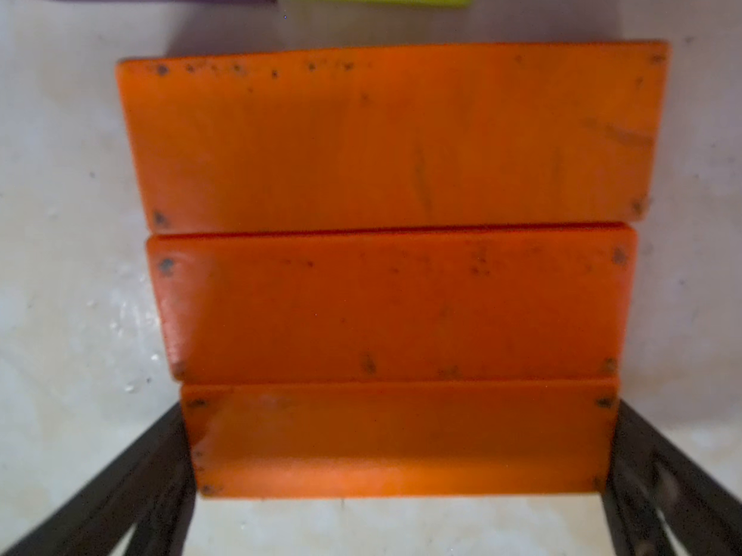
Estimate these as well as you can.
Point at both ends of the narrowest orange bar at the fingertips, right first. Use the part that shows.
(x=633, y=441) and (x=169, y=445)
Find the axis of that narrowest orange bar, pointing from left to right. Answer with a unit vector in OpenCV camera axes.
[1.00, -0.01, -0.05]
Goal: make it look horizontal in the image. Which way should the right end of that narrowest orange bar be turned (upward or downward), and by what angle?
turn it downward by 1°
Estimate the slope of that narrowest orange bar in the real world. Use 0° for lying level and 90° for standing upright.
0°
